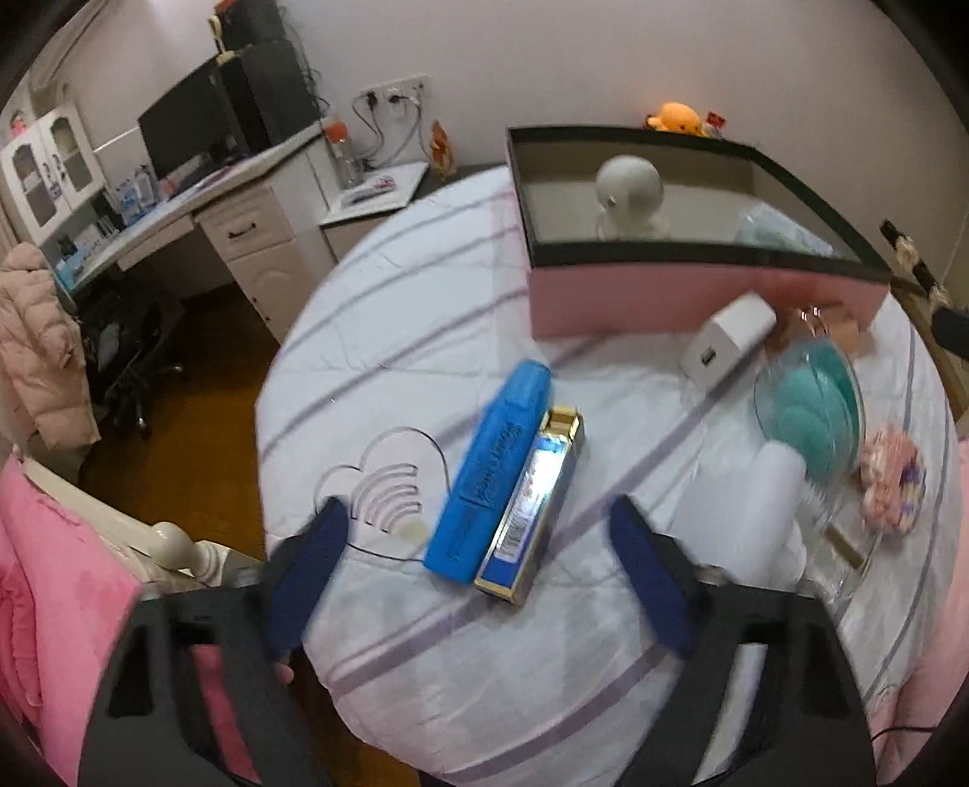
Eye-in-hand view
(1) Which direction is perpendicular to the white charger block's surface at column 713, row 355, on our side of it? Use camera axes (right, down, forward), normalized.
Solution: (-0.88, 0.38, -0.28)
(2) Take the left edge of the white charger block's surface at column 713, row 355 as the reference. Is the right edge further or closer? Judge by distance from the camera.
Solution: Closer.
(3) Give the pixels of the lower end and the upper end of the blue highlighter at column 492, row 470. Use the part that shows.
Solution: column 446, row 577 and column 535, row 361
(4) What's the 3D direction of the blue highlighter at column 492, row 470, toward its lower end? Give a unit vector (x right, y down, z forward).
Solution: (-0.37, 0.85, -0.37)
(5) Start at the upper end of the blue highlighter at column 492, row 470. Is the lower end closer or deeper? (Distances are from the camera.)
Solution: Closer.
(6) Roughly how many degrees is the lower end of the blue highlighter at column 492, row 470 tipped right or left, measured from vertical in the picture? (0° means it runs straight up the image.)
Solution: 22 deg left.
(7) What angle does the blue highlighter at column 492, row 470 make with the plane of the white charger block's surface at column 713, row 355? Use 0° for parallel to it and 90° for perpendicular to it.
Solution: 49 deg.
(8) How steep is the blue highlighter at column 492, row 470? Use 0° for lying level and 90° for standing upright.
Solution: 9 deg.
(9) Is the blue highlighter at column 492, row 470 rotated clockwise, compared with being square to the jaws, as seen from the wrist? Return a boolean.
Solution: True
